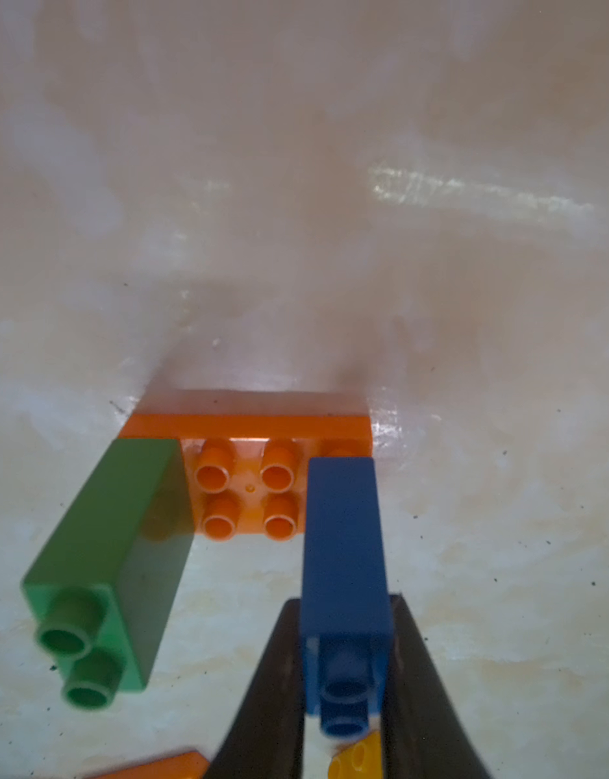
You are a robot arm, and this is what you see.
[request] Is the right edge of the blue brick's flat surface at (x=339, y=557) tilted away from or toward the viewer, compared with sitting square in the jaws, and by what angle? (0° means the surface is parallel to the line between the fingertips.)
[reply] 0 deg.
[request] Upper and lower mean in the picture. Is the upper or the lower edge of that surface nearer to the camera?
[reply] Lower.
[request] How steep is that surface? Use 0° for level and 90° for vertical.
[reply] 84 deg.
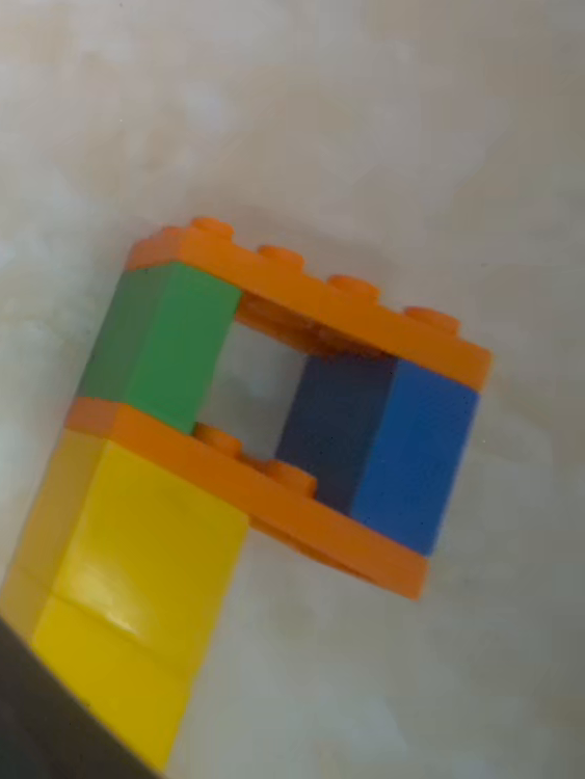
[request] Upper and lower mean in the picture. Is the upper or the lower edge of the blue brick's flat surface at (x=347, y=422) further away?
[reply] Upper.
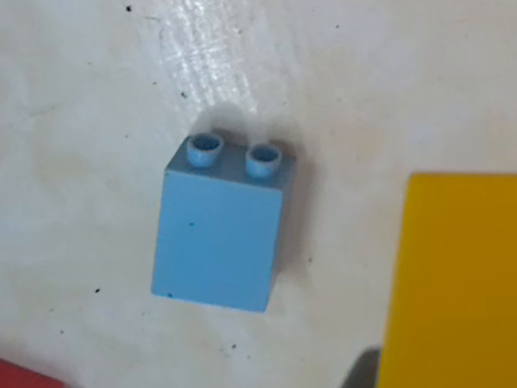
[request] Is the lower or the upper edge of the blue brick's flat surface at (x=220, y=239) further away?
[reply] Lower.
